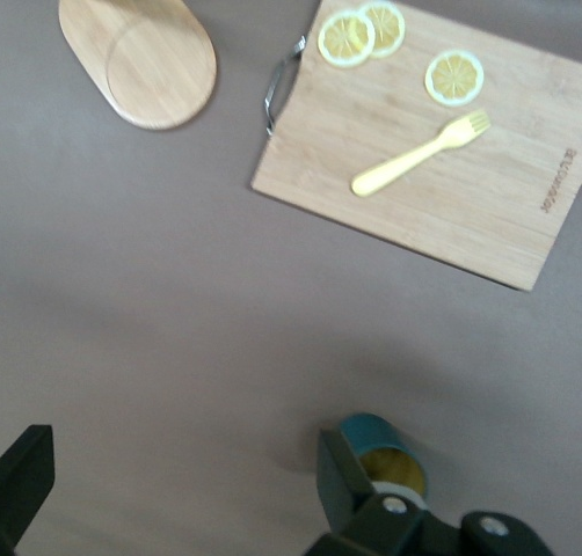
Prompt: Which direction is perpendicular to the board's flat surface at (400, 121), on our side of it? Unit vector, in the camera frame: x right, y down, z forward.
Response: (0.07, 0.07, -1.00)

